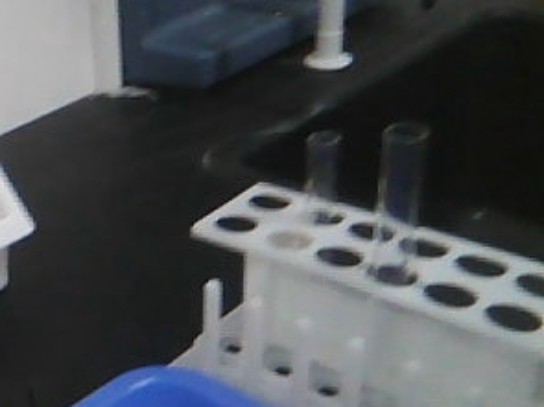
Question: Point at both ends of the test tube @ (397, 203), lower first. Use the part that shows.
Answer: (388, 283) and (407, 122)

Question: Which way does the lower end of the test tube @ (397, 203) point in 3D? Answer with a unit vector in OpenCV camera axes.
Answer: x=0.00, y=0.78, z=0.62

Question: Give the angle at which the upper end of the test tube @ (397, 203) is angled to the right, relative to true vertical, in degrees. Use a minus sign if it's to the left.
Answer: -1

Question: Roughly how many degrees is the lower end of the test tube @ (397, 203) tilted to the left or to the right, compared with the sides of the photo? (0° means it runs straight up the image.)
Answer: To the left by 7 degrees.

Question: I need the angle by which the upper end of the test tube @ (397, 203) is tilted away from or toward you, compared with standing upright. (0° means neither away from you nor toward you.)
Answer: Toward me by 10 degrees.

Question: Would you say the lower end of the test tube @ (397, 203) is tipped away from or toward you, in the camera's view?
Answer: Away from me.

